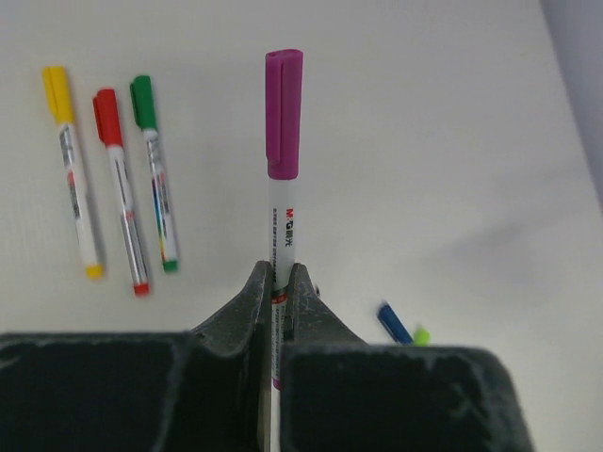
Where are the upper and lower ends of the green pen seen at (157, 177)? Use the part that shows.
(139, 74) and (174, 271)
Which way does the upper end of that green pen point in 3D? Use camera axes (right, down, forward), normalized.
(-0.22, -0.97, 0.12)
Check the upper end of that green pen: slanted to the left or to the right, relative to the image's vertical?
to the left
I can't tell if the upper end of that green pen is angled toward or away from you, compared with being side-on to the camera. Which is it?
away from me
